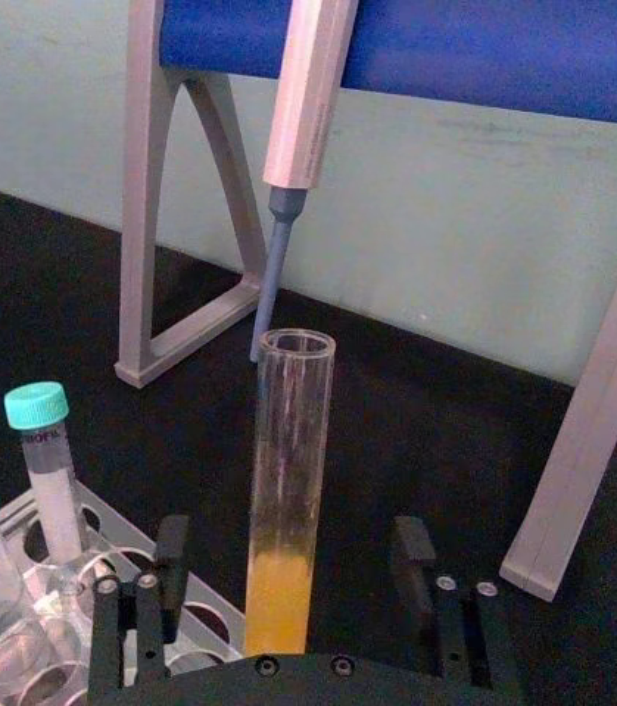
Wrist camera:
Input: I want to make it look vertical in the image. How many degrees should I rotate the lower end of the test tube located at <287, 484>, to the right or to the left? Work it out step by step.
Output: Ends: lower <275, 658>; upper <298, 329>
Result: turn it right by 4 deg
